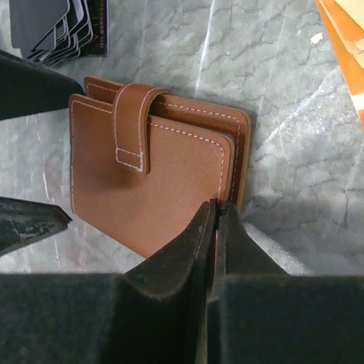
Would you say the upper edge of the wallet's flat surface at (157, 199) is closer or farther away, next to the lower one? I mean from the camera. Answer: Closer.
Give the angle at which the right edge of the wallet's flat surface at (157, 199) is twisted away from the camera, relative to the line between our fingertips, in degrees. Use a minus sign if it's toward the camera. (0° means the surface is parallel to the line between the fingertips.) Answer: -34
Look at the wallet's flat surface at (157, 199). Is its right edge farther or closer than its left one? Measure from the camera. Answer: Closer.
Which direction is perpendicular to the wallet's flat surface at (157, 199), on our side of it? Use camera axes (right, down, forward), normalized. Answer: (-0.67, 0.24, -0.70)
